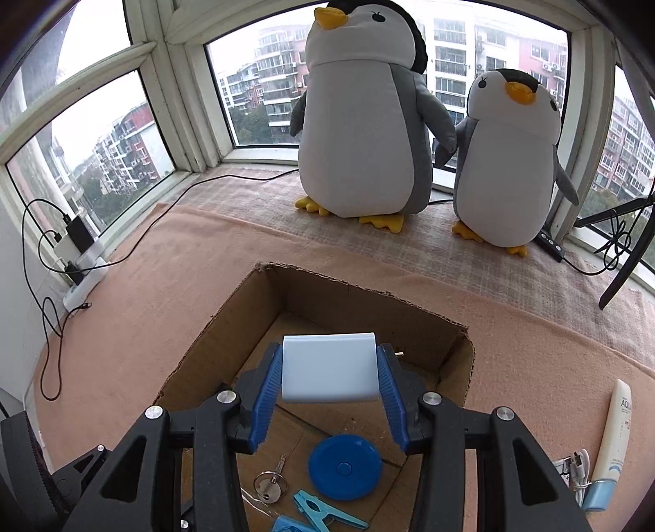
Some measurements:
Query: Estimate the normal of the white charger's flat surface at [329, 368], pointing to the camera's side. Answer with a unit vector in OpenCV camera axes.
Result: [-0.03, -0.50, -0.87]
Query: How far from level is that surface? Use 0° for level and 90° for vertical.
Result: 13 degrees.
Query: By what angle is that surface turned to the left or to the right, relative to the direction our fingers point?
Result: 2 degrees left.
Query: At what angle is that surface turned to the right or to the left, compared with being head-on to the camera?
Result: 1 degree left.
